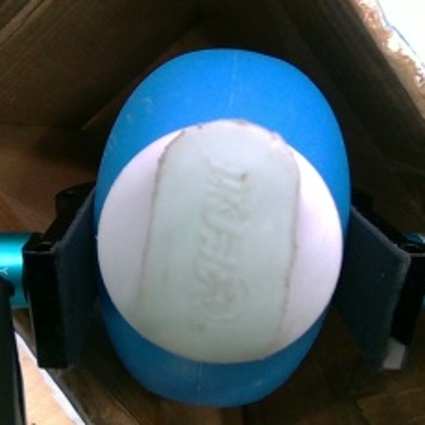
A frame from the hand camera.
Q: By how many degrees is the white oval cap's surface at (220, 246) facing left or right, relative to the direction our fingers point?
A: left by 5°
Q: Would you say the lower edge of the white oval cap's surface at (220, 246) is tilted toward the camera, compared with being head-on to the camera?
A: nope
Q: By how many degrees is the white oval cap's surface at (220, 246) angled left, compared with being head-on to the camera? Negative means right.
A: -2
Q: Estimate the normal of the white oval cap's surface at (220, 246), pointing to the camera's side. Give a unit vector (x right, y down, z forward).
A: [0.01, 0.20, -0.98]
